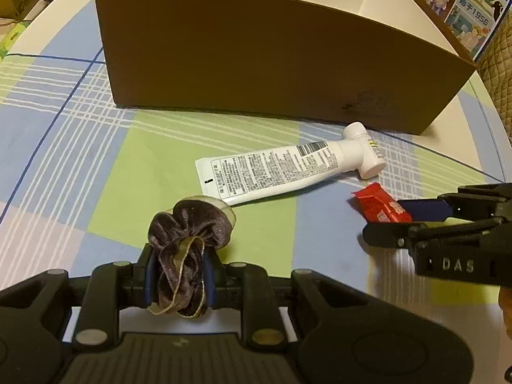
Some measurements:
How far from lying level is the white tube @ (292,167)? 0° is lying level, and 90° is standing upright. 11 degrees
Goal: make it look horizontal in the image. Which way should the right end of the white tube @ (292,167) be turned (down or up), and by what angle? Turn it down by 15 degrees
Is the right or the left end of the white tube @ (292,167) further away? Right
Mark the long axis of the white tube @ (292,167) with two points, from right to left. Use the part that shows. (382,143) and (200,190)
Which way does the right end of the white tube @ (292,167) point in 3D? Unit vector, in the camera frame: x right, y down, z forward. [0.95, -0.24, 0.19]
